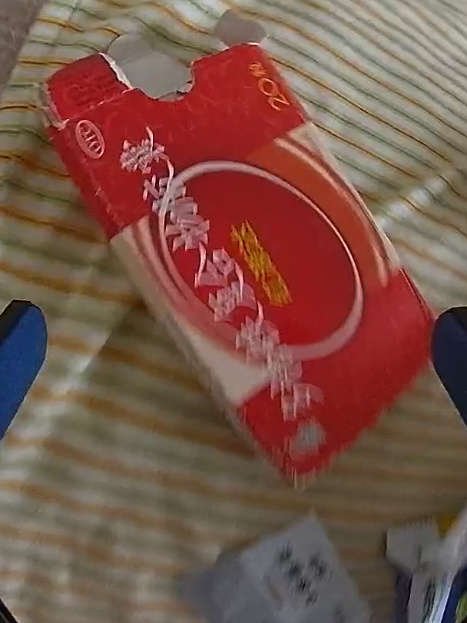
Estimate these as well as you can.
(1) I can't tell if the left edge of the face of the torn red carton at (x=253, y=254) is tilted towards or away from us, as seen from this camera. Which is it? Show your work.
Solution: Normal (right, down, forward): x=0.30, y=-0.02, z=-0.95
Result: Towards
